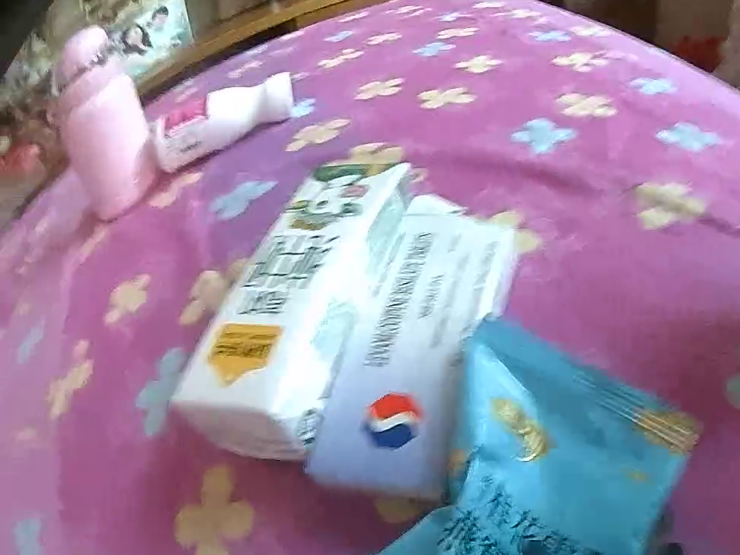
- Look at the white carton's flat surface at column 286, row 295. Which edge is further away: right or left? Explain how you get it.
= Normal (right, down, forward): x=-0.21, y=-0.70, z=-0.68
Result: the left edge
